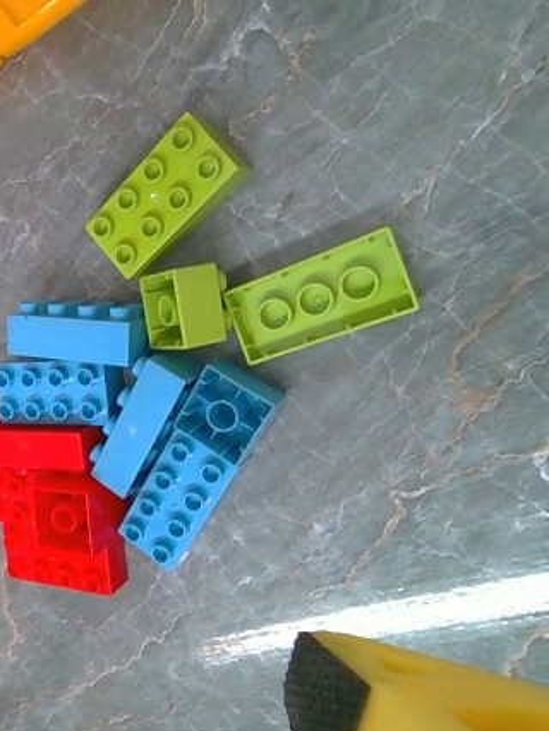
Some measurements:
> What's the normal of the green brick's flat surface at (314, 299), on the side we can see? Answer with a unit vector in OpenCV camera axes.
(-0.28, 0.13, -0.95)
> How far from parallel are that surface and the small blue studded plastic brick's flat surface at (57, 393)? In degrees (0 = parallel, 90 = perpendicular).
2°
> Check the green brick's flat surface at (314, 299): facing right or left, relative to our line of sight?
left
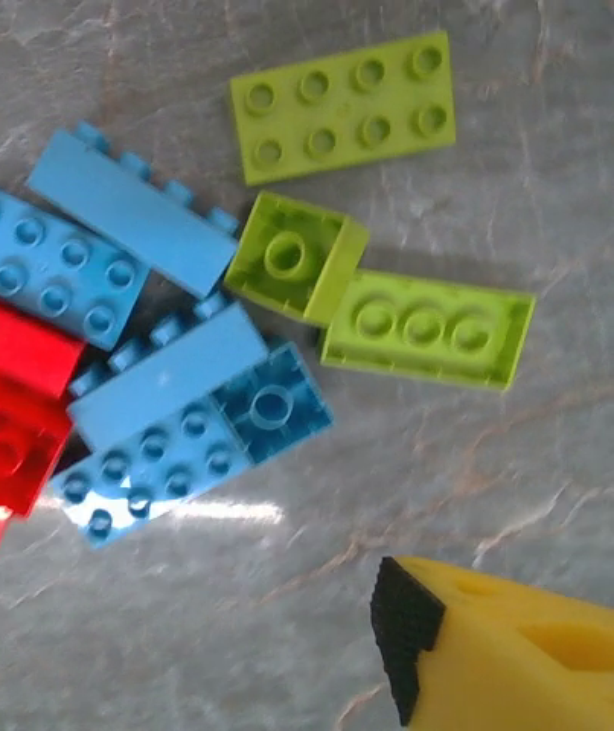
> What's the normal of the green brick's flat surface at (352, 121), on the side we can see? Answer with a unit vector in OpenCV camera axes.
(0.21, 0.21, -0.95)
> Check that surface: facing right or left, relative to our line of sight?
right
